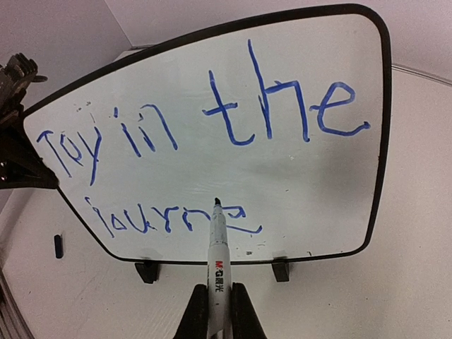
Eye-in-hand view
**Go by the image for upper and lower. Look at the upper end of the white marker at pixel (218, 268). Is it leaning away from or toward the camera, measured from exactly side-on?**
away from the camera

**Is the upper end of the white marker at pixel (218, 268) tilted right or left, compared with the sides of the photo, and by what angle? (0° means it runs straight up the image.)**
0°

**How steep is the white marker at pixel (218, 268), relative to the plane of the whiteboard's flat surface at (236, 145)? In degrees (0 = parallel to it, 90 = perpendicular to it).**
77°

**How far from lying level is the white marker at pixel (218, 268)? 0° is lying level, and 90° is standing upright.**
28°

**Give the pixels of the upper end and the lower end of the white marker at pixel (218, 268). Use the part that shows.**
(218, 198) and (219, 338)

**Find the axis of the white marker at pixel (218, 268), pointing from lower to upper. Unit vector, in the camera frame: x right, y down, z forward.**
[-0.03, -0.48, 0.88]

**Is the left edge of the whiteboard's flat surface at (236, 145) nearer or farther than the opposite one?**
farther

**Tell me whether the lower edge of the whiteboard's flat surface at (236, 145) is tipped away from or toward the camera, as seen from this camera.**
away from the camera

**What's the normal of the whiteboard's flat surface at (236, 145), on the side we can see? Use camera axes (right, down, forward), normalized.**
[-0.16, 0.58, -0.80]

